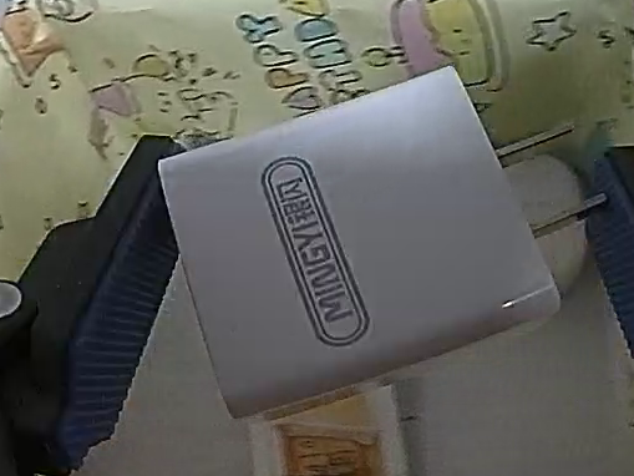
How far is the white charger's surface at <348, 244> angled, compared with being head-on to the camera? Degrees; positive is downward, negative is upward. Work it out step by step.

Normal (right, down, forward): x=-0.08, y=-0.25, z=-0.96
Result: -14

